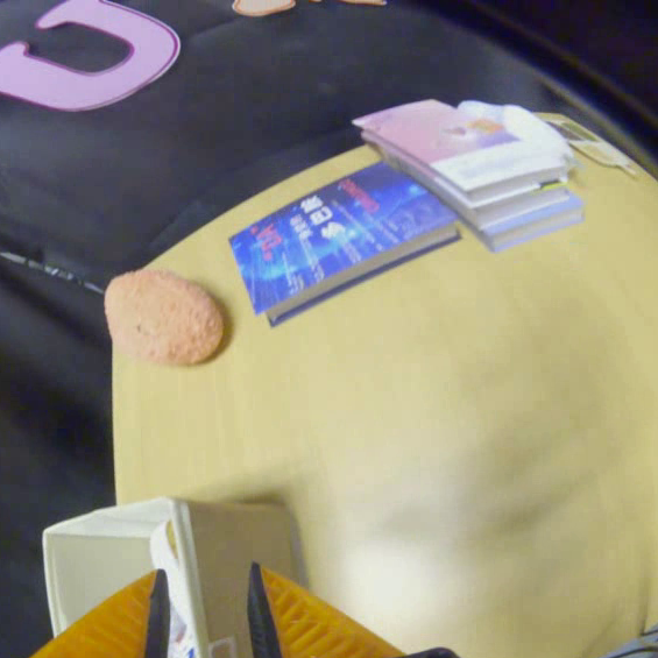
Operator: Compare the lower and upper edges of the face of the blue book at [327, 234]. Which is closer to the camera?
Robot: lower
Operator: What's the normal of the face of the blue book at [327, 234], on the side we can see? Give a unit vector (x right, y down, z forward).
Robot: [-0.41, -0.41, -0.81]
